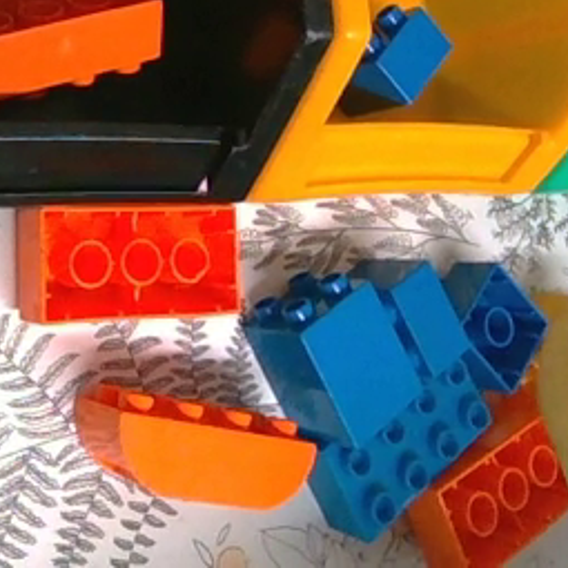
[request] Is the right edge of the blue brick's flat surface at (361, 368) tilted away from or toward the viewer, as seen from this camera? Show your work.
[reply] Normal (right, down, forward): [0.56, 0.01, -0.83]
Result: Away from the viewer
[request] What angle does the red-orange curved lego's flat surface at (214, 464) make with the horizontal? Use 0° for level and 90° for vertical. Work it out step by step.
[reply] Normal (right, down, forward): [0.57, 0.04, -0.82]
Up: [0.58, 0.01, -0.81]
Result: 2°
